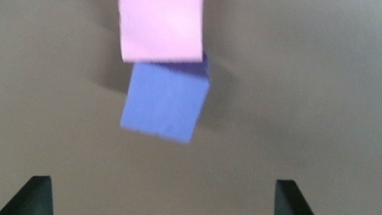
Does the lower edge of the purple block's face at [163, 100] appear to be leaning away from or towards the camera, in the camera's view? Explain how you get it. Normal (right, down, forward): [-0.01, 0.49, -0.87]
Result: away
